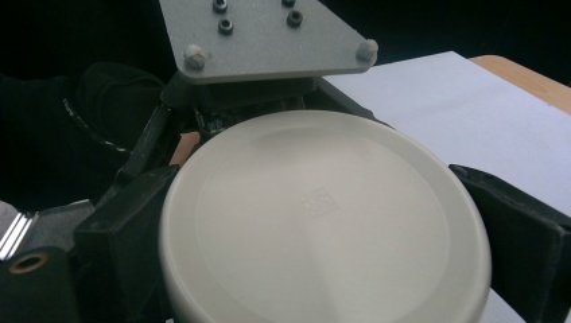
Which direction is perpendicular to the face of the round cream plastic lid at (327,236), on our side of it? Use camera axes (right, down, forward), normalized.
(0.03, -0.67, -0.74)
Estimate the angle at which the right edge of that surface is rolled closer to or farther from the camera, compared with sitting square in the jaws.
1° farther
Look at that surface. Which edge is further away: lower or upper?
upper
